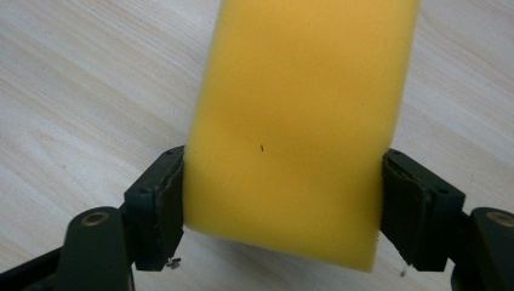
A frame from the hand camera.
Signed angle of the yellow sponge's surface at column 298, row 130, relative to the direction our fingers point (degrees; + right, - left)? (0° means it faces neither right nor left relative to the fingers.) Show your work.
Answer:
Normal (right, down, forward): (-0.01, -0.01, -1.00)
Fingers: (-0.01, -0.31, 0.95)
Result: -1
